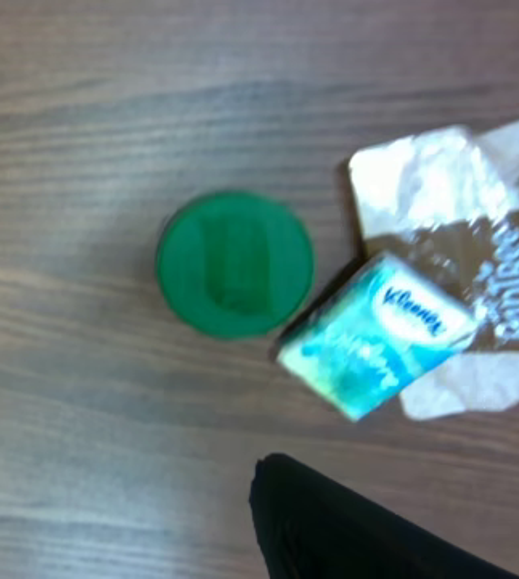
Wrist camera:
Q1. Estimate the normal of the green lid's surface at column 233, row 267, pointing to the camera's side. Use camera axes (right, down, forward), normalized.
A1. (0.16, 0.17, -0.97)

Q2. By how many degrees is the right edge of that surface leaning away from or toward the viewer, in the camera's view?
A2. 7 deg away from the viewer.

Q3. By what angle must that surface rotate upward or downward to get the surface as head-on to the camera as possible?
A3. Turn it 7 deg upward.

